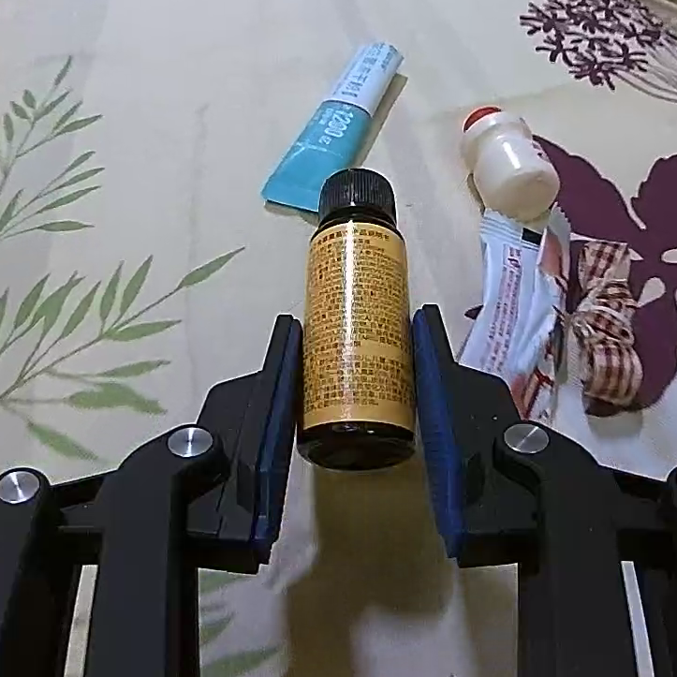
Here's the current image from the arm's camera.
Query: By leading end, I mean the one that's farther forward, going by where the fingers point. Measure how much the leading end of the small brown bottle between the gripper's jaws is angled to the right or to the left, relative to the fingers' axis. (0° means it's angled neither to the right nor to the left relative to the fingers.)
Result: 0 degrees
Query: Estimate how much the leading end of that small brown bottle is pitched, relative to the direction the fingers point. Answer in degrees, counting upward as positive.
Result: 30
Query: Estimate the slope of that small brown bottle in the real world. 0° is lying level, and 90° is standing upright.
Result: 1 degree
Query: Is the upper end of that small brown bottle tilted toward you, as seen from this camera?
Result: no
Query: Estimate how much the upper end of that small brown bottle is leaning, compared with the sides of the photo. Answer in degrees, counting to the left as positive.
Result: 0
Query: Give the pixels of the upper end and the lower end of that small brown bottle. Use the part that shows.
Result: (354,167) and (357,471)
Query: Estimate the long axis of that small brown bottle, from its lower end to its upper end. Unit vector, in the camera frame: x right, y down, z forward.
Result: [0.01, -0.87, 0.50]
